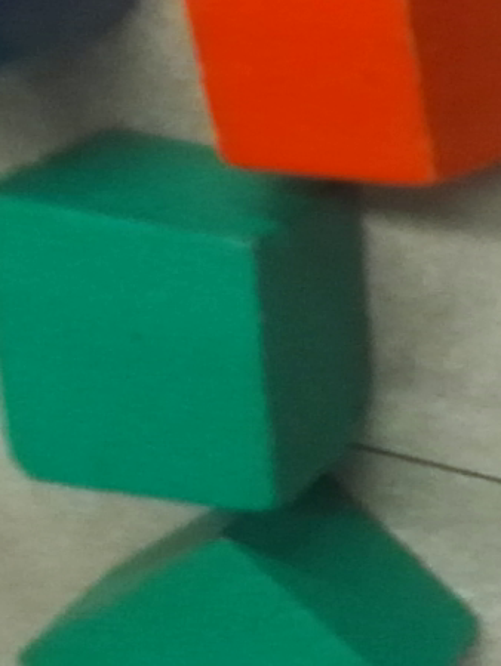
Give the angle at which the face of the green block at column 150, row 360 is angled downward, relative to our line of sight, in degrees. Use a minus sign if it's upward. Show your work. Normal (right, down, forward): (-0.39, 0.40, -0.83)
Result: 27
